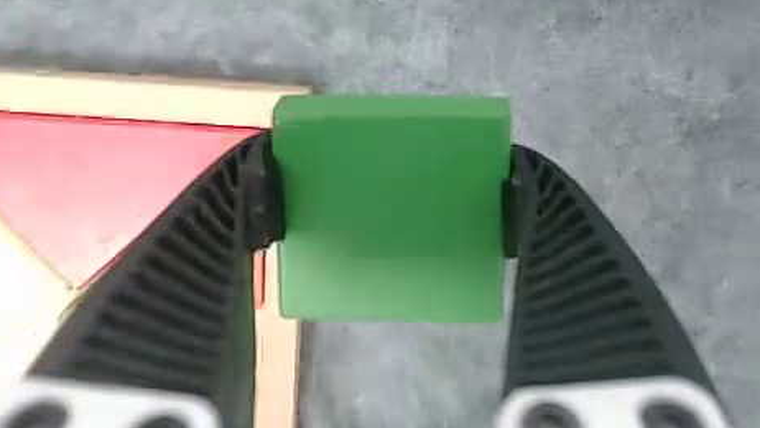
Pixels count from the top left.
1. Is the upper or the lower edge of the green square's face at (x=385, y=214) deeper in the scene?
the lower edge
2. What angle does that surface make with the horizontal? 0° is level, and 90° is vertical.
5°
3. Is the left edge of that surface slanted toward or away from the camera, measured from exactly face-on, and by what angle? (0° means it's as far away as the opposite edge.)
away from the camera by 6°
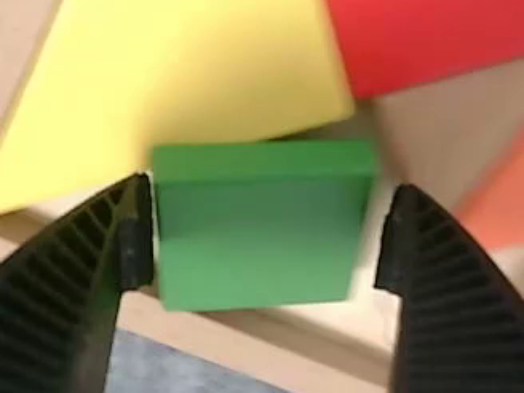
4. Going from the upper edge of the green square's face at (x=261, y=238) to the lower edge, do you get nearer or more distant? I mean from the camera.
more distant
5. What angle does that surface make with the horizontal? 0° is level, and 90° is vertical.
8°
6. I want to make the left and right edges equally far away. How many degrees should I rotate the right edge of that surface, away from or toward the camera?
turn it toward the camera by 6°
